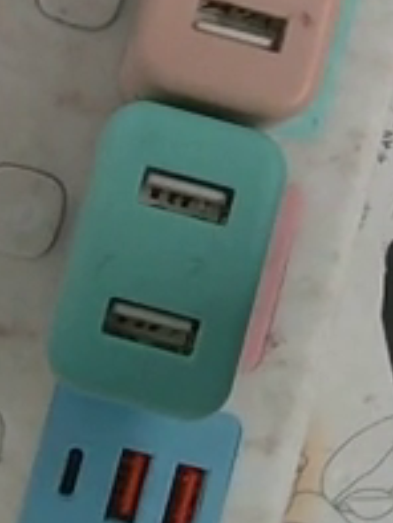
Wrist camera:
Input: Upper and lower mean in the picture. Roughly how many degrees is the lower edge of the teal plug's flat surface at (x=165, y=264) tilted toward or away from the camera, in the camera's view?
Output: 4 deg away from the camera.
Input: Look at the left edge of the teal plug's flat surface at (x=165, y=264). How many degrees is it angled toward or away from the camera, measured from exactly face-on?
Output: 4 deg toward the camera.
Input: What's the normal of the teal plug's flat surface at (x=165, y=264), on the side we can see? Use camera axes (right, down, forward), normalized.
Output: x=0.10, y=0.07, z=-0.99
